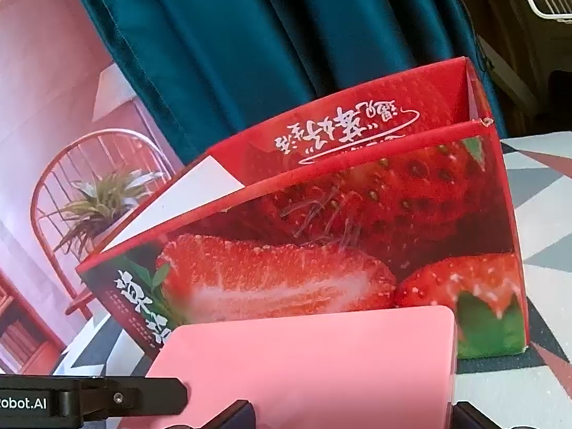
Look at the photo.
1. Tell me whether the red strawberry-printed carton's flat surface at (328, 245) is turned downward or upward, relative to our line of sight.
down
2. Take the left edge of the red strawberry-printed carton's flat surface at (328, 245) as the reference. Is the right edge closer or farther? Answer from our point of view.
closer
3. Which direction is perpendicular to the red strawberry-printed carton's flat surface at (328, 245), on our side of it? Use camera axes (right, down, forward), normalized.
x=-0.36, y=0.50, z=-0.79
